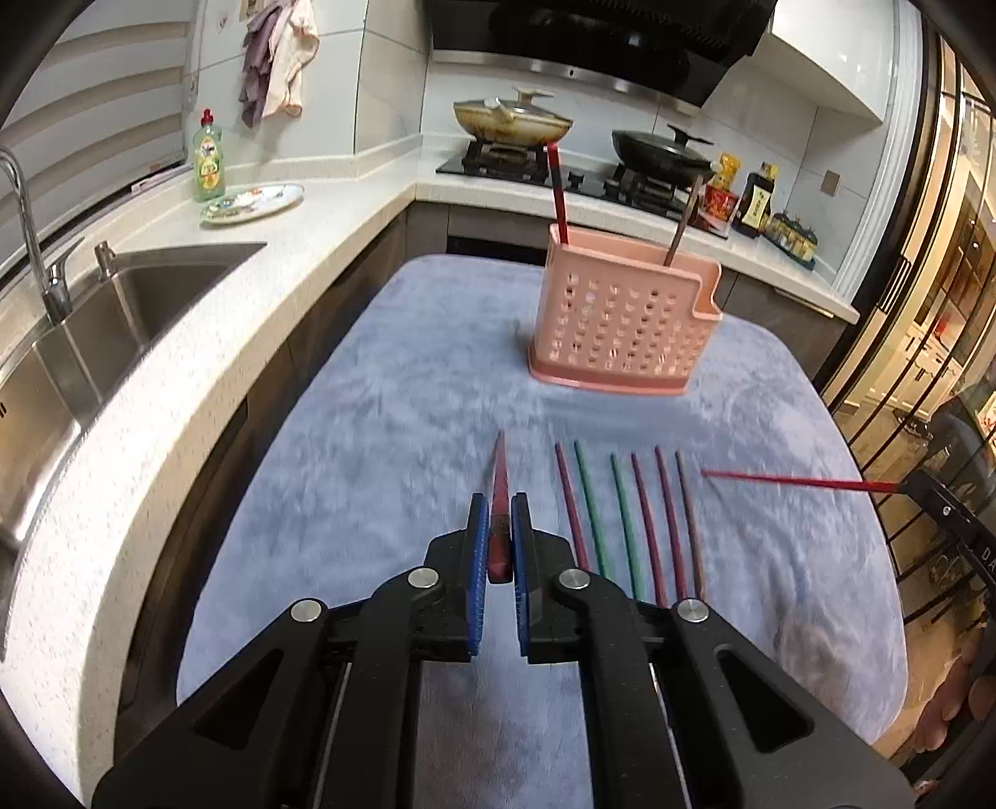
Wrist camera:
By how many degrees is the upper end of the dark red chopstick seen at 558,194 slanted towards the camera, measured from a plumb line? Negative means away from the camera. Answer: 20
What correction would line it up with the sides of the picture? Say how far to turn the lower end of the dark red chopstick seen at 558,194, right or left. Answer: turn it left by 8 deg
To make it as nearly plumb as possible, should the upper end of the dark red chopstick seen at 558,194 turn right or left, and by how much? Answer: turn it right by 16 deg
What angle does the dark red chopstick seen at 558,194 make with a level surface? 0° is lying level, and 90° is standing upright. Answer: 65 deg
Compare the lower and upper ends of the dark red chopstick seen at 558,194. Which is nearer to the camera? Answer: upper
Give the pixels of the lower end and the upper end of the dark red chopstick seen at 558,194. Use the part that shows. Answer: 564,244 and 551,143
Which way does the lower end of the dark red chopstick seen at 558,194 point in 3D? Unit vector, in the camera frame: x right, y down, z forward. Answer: x=0.20, y=0.47, z=0.86
